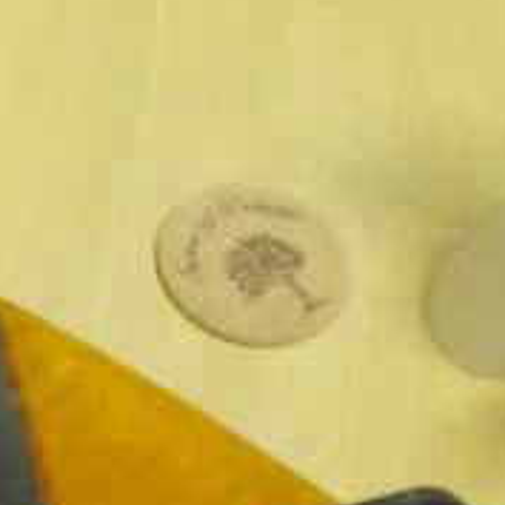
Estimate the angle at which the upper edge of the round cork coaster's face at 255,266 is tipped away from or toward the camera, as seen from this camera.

35 degrees away from the camera

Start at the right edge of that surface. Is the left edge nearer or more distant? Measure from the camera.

Nearer

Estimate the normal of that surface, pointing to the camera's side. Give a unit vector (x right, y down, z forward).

(0.39, -0.54, -0.75)

